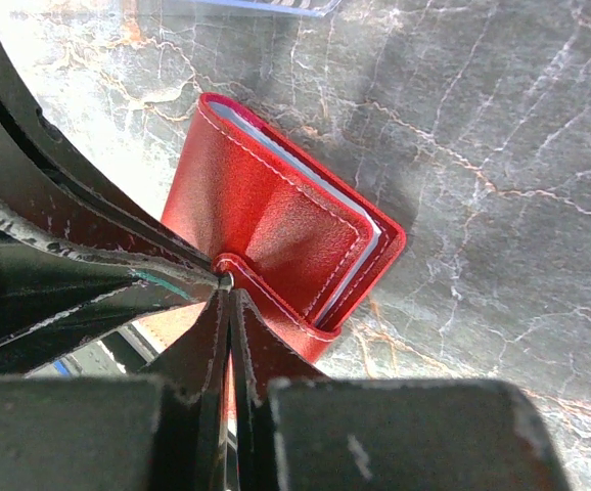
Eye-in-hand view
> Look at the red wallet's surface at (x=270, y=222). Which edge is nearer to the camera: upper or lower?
Upper
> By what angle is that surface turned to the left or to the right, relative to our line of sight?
36 deg left
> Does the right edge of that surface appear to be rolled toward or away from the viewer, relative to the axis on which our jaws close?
Toward
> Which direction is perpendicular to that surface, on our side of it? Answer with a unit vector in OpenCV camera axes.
(-0.54, 0.24, -0.81)
